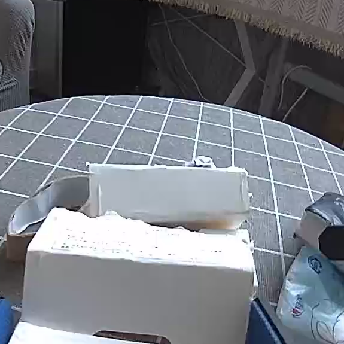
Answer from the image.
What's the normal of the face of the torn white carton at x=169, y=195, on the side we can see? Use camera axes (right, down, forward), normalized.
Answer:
[0.26, -0.26, -0.93]
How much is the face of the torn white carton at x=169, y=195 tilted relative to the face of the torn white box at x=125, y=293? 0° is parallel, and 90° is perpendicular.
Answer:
11°
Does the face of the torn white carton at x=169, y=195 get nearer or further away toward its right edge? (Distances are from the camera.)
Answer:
further away
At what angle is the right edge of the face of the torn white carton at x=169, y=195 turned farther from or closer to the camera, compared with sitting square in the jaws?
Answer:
8° farther from the camera
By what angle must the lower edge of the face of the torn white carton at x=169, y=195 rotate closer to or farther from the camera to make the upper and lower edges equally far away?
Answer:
turn it 12° farther from the camera
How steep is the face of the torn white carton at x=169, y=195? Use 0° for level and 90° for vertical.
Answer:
40°
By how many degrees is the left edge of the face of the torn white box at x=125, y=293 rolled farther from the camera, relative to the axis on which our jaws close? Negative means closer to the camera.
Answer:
3
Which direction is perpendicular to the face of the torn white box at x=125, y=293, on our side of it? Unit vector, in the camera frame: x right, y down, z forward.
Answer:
[0.08, -0.26, -0.96]
